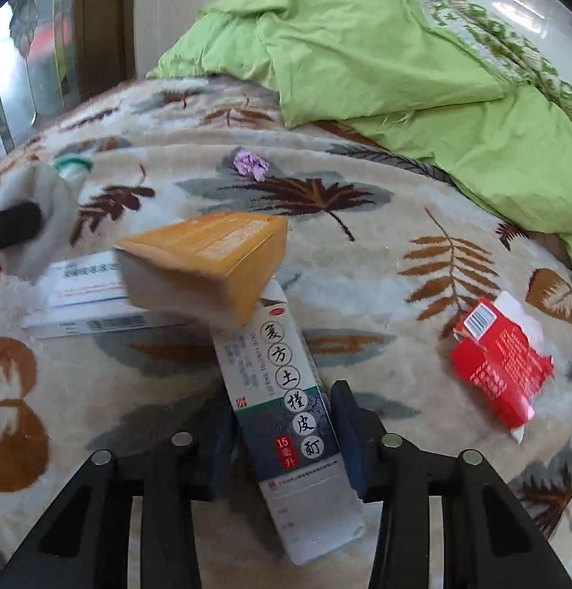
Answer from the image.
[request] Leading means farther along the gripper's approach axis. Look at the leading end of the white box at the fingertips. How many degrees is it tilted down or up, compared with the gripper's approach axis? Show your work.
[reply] Ends: upper [248, 284]; lower [327, 557]
Axis, lower to upper (right, down, forward): x=-0.27, y=-0.86, z=0.44
Fingers: x=-0.01, y=-0.19, z=0.98
Result: 52° up
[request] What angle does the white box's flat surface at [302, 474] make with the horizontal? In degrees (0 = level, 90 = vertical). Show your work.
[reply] Normal (right, down, forward): x=0.11, y=-0.44, z=-0.89
Up: x=0.13, y=-0.56, z=-0.82
Result: 8°
